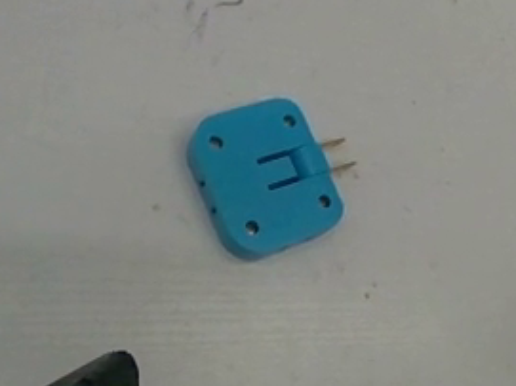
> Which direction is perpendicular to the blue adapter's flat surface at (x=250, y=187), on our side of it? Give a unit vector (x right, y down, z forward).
(0.25, -0.29, -0.92)
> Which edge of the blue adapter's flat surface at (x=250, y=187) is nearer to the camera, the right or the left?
left
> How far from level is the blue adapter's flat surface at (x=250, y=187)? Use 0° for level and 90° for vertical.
1 degree
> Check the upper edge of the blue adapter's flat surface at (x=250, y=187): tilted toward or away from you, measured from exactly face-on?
away
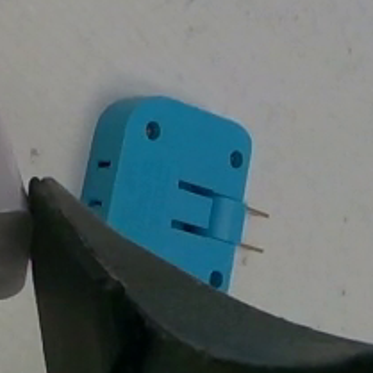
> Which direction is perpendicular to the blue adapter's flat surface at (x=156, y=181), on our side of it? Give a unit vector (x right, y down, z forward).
(0.66, 0.03, -0.75)
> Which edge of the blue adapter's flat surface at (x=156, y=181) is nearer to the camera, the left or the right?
left
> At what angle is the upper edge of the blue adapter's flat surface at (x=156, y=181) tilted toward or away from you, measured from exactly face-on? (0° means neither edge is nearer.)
toward by 2 degrees
